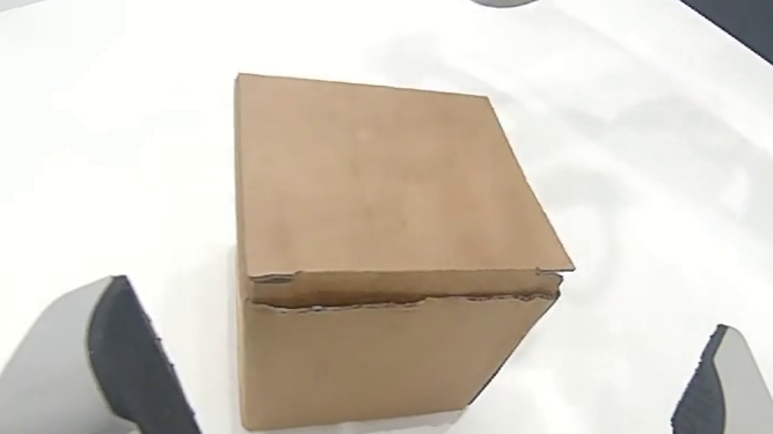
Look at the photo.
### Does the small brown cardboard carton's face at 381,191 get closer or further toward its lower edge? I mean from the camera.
closer

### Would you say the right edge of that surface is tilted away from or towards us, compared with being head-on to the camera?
away from us

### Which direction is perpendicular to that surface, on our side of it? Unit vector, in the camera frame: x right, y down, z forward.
[0.19, -0.69, -0.70]

